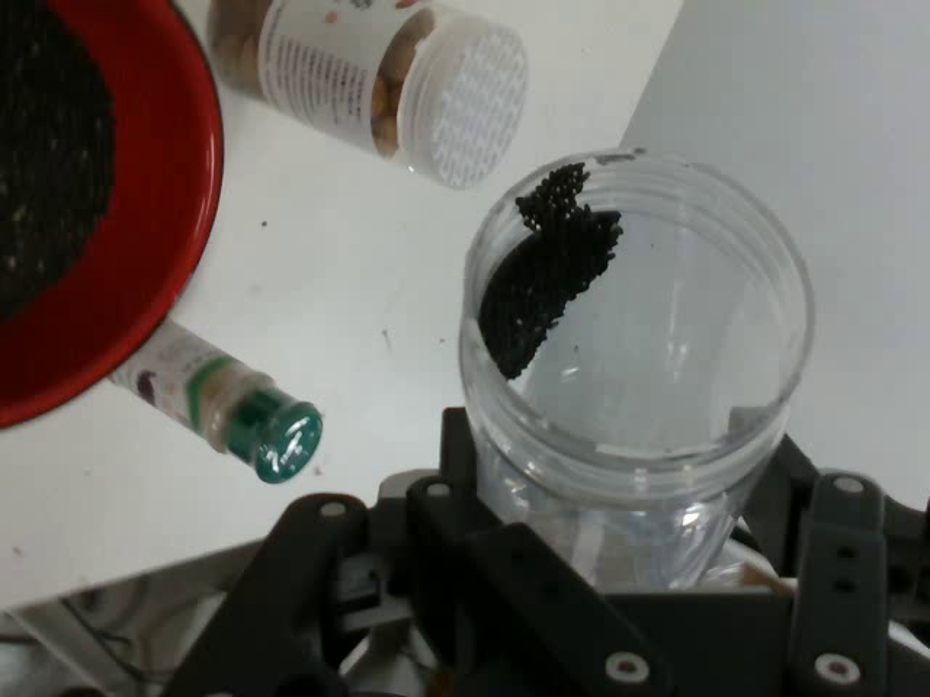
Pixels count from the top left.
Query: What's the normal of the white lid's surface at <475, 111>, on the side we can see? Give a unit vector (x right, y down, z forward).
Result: [0.80, 0.44, -0.41]
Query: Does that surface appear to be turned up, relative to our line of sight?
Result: No.
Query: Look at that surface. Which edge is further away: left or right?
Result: Right.
